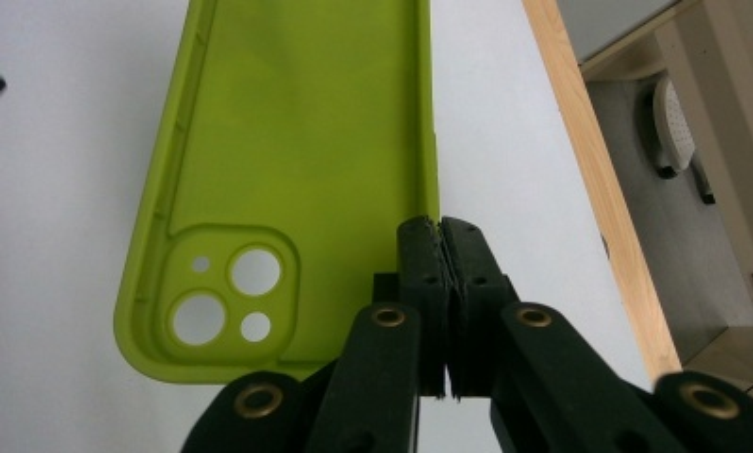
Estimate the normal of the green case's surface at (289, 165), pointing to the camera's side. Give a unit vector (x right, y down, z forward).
[0.09, -0.29, -0.95]
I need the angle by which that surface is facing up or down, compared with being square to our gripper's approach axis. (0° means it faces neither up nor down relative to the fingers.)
up by 35 deg
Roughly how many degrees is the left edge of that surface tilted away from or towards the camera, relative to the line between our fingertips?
towards the camera by 8 deg
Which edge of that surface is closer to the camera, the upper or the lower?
the lower edge
